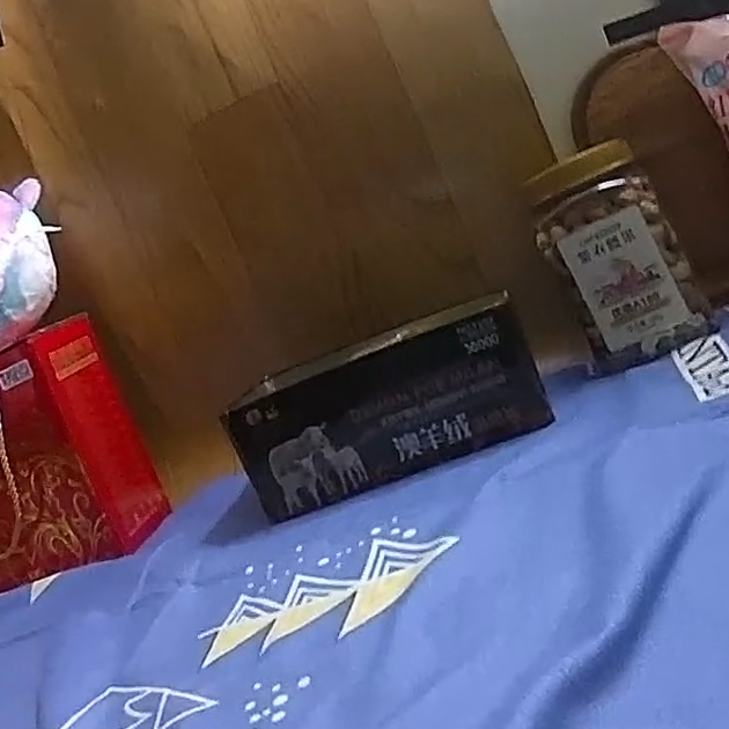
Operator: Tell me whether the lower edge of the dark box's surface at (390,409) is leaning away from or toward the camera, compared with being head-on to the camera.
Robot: away from the camera
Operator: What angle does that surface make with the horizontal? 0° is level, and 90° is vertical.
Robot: 84 degrees
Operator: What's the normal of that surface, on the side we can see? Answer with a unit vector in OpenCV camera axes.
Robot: x=-0.13, y=0.16, z=-0.98
